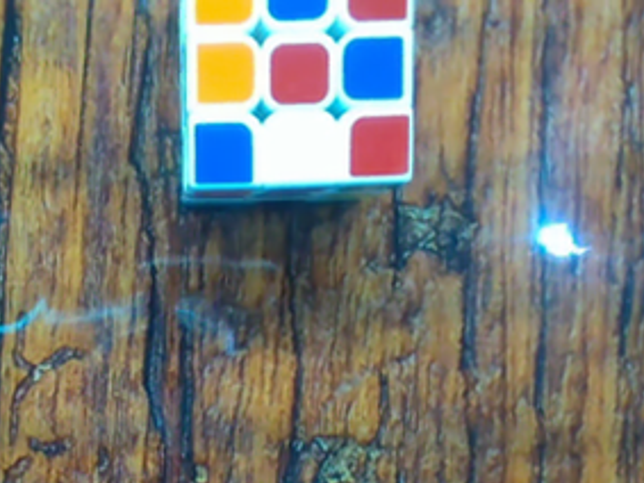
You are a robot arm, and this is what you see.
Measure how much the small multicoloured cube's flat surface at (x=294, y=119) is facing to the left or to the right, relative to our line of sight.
8° right
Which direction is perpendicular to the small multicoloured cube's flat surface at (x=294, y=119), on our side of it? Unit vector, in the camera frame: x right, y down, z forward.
[0.16, -0.03, -0.99]
